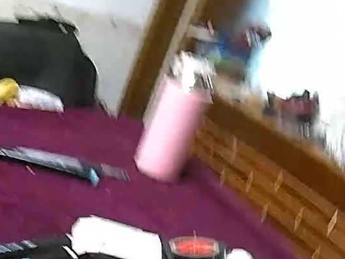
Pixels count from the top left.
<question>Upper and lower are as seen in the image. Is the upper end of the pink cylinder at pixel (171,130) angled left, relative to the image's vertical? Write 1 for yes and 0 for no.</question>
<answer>0</answer>
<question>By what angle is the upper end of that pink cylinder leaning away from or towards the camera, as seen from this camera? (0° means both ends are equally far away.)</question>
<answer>11° towards.</answer>
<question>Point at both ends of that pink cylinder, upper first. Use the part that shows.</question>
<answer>(187,83) and (154,178)</answer>
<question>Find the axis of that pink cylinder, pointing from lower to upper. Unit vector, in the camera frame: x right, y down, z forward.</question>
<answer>(0.32, -0.93, -0.19)</answer>
